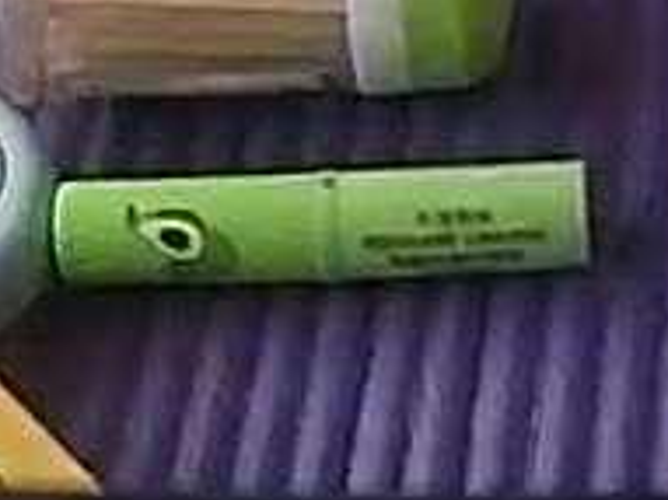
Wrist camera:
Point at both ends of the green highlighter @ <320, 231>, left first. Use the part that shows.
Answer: <46, 239> and <594, 215>
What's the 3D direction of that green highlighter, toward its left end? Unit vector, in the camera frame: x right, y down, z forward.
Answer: (-0.99, 0.05, 0.14)
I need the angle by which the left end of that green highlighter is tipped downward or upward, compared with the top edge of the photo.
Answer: down by 2°
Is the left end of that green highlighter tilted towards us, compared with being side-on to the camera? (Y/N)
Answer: N
